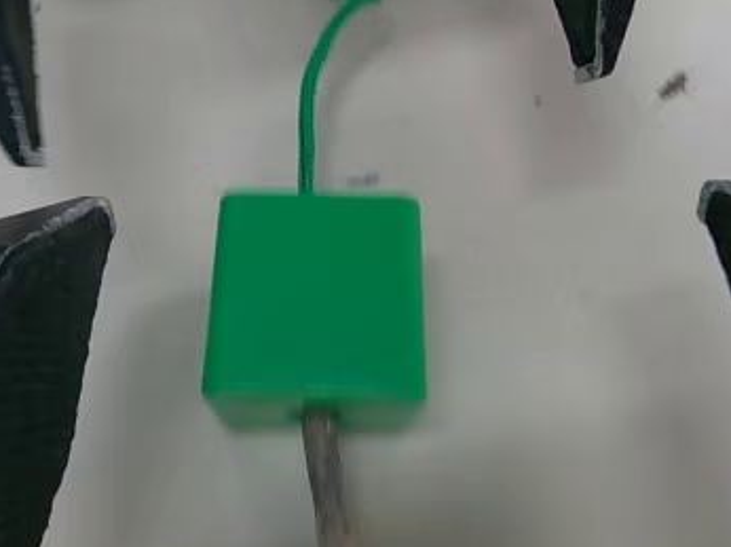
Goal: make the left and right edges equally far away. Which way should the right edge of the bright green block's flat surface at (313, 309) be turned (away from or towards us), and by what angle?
0°
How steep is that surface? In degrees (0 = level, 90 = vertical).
3°
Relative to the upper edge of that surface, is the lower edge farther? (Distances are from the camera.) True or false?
false
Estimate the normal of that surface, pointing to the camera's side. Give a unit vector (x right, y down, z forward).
(0.06, -0.30, -0.95)
